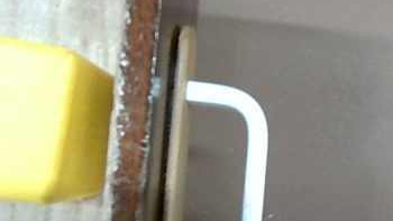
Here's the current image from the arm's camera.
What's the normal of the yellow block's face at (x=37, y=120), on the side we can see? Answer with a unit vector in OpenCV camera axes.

(-0.11, -0.13, -0.98)

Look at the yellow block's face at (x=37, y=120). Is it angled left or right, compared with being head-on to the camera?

left

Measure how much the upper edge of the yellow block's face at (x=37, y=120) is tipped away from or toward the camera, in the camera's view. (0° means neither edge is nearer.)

6 degrees away

